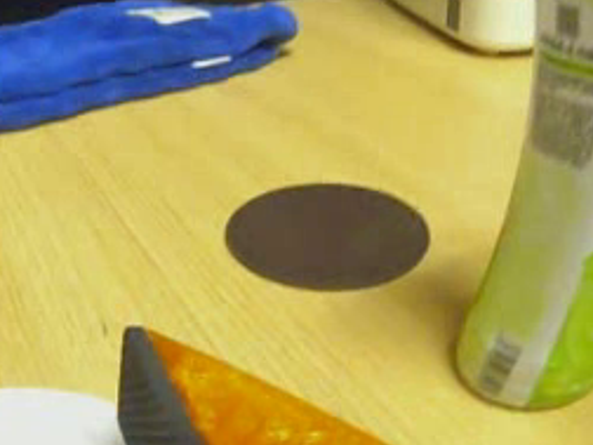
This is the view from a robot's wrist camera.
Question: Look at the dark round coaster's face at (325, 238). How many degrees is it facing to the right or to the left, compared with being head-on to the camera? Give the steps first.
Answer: Normal (right, down, forward): (0.04, -0.82, -0.57)
Result: to the right by 6 deg

